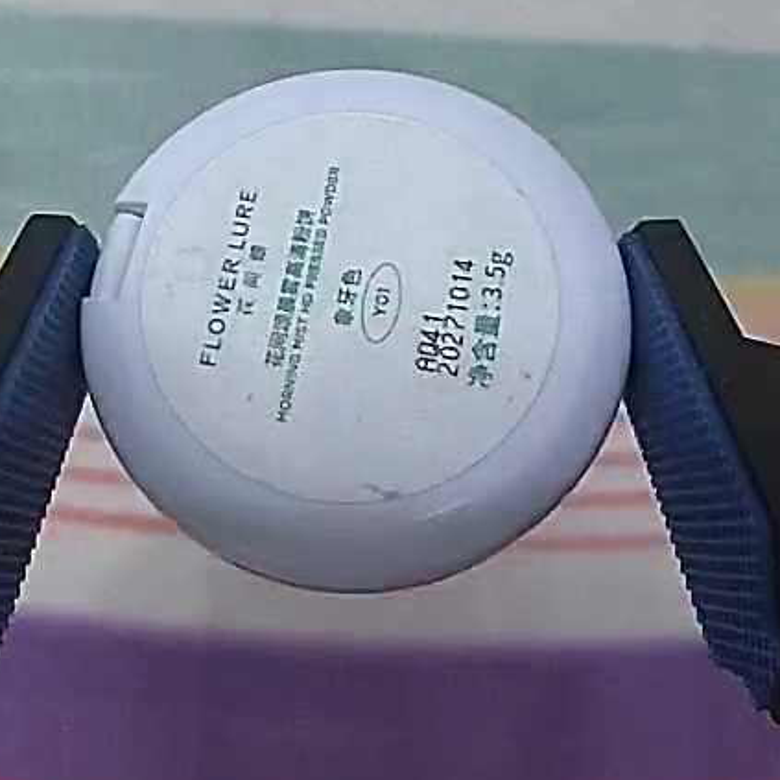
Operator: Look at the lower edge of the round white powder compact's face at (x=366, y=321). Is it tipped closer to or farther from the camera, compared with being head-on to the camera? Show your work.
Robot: Normal (right, down, forward): [0.04, -0.23, -0.97]
Result: closer to the camera
